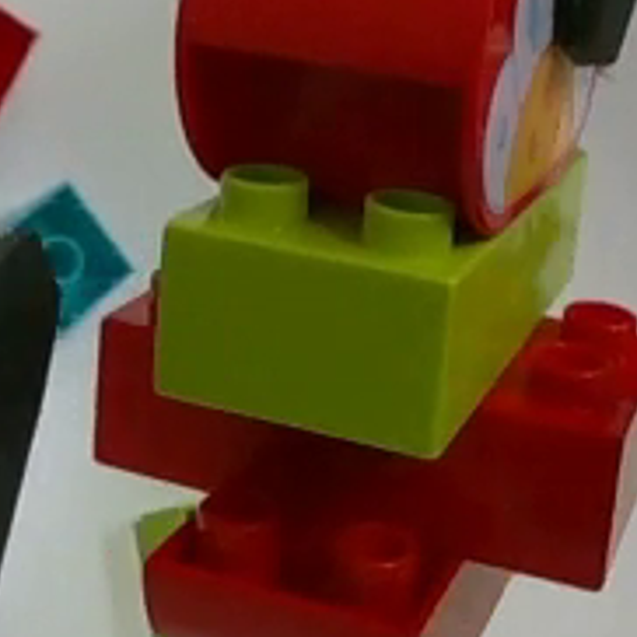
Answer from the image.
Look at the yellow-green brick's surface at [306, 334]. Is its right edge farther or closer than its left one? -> closer
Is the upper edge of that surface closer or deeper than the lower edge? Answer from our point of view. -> closer
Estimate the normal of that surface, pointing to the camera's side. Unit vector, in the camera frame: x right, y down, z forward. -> x=-0.35, y=0.35, z=-0.87
